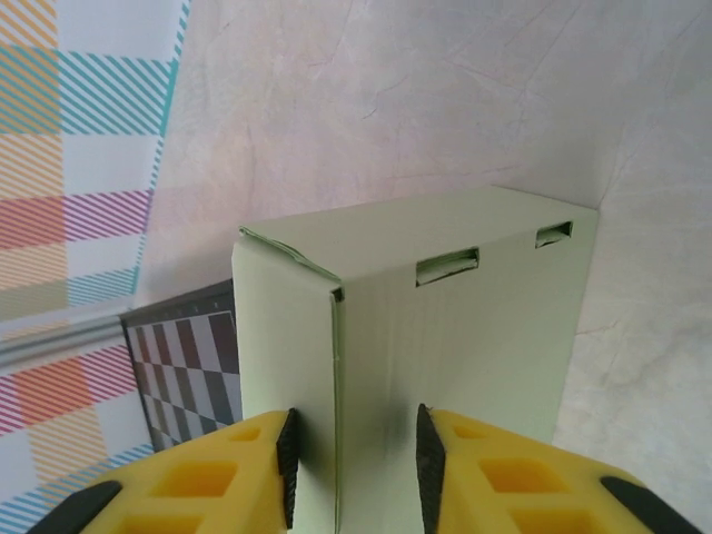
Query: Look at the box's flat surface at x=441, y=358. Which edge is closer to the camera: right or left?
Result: Left.
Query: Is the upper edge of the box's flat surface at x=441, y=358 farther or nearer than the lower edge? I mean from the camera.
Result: Nearer.
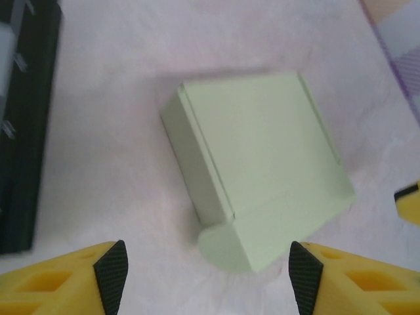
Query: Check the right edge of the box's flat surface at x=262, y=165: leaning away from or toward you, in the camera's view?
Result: Away.
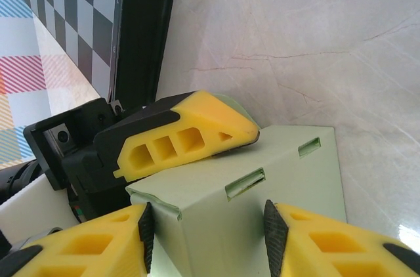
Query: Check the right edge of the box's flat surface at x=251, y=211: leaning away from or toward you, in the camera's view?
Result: Away.
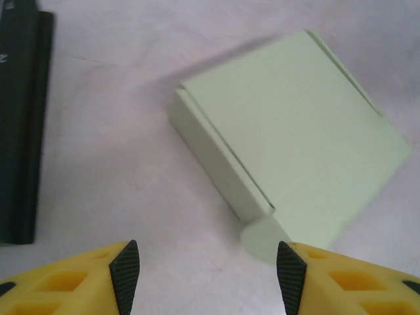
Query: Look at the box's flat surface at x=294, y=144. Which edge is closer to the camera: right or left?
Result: Left.
